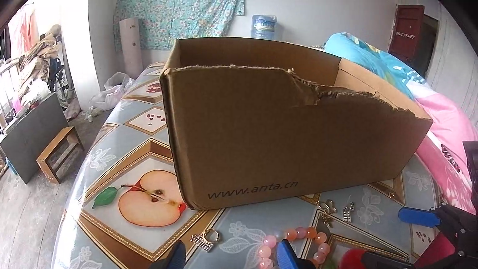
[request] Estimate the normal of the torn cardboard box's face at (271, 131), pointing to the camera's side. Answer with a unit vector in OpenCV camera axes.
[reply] (0.24, 0.59, -0.77)
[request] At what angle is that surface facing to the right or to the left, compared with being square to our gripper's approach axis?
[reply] 16 deg right
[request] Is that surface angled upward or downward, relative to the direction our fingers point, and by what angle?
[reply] 40 deg down
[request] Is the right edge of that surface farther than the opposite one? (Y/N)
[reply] Y
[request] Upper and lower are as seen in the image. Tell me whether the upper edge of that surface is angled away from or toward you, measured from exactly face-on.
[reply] toward
